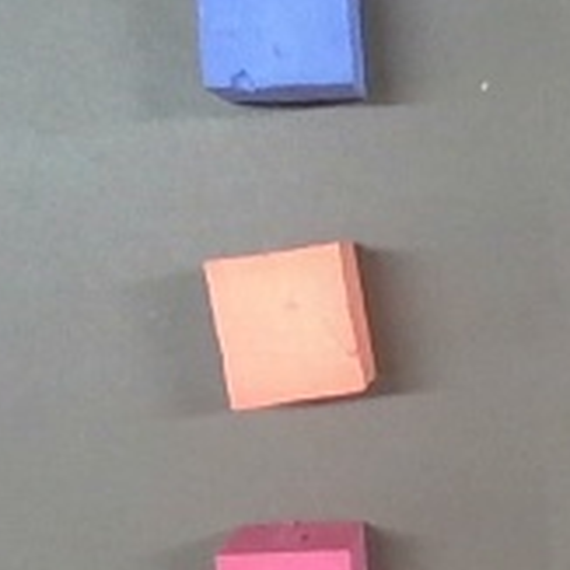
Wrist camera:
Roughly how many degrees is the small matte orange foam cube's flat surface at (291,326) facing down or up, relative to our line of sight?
0 degrees

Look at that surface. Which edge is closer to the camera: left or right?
Right

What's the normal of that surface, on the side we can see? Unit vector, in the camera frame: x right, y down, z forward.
[-0.16, -0.03, -0.99]

